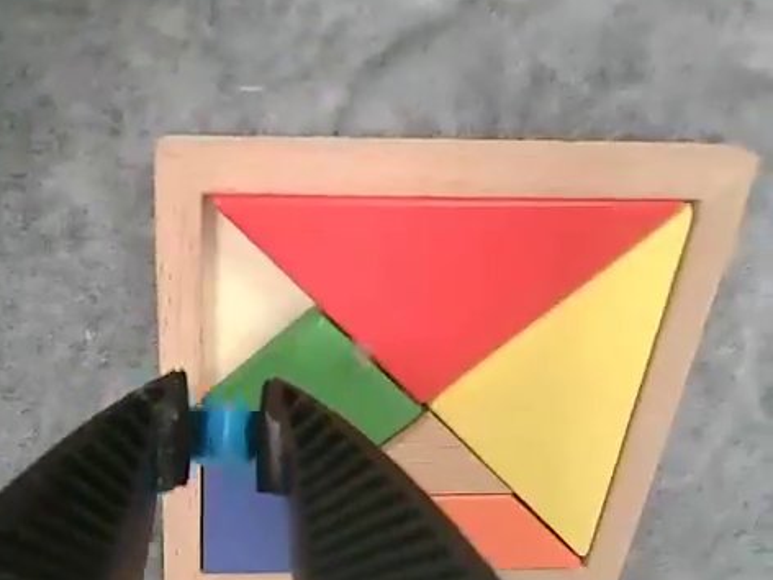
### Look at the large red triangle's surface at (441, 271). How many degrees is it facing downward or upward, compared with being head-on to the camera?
24 degrees downward

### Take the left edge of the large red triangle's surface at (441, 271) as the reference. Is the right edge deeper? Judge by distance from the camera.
Yes

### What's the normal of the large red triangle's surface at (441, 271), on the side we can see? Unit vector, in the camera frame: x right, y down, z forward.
x=0.21, y=0.41, z=-0.89

